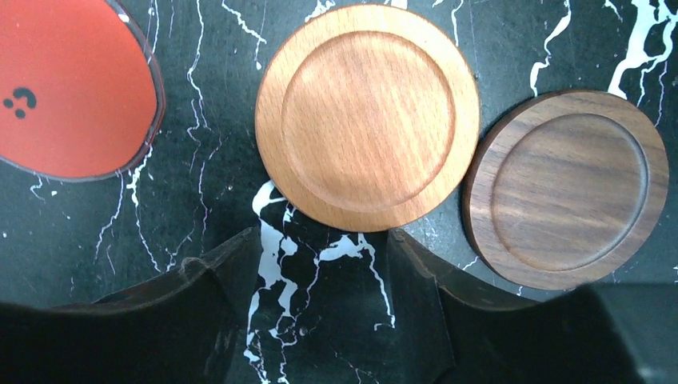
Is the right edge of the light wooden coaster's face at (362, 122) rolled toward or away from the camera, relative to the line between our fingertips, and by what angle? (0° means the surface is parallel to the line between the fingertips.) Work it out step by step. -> Normal (right, down, forward): x=0.04, y=0.21, z=-0.98
Line between the fingertips: x=1.00, y=-0.01, z=0.01
Result: away from the camera by 2 deg
